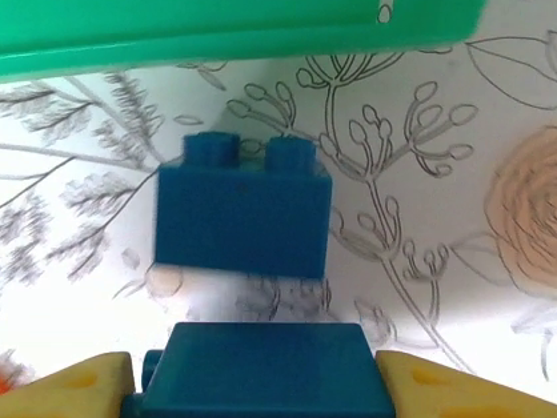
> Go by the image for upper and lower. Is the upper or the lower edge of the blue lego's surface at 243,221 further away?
lower
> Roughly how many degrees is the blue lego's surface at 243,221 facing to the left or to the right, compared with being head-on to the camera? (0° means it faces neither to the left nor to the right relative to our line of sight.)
left by 5°
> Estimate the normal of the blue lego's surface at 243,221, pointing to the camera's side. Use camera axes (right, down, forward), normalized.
[-0.02, 0.18, -0.98]
